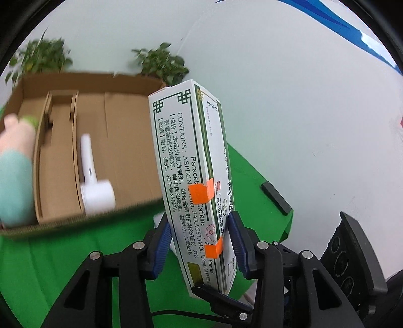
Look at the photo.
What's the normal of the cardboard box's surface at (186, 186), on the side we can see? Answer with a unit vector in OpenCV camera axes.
(-0.38, 0.11, -0.92)
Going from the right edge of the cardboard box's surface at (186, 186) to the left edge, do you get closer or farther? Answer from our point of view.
farther
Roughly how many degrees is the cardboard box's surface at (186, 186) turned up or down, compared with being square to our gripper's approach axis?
up by 4 degrees
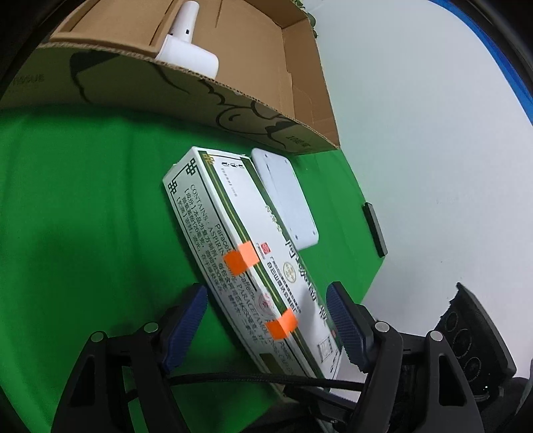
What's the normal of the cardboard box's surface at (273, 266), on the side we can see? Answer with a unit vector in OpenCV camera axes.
(0.74, -0.44, -0.50)
